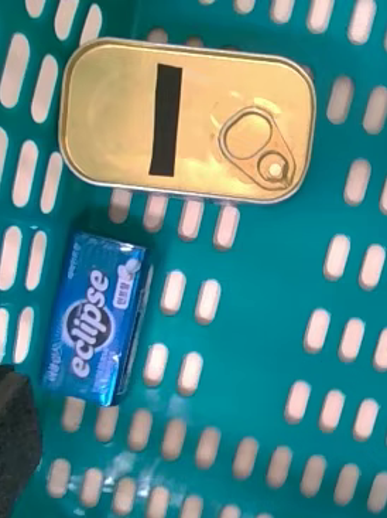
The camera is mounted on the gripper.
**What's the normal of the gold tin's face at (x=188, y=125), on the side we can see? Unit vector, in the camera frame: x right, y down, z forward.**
[-0.17, 0.00, -0.99]

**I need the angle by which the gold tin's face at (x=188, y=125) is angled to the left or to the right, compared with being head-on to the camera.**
10° to the left

